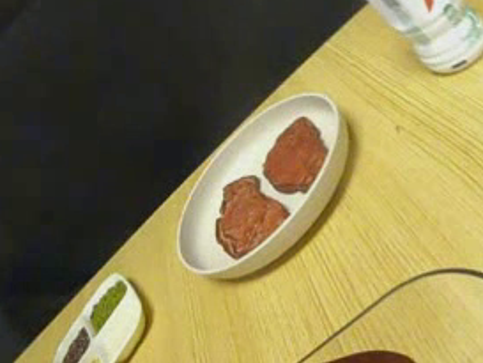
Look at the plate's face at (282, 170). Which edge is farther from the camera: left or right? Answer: The left edge.
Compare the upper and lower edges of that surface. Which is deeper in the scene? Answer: The upper edge.
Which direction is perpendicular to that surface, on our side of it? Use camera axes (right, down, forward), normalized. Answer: (-0.71, -0.56, -0.43)
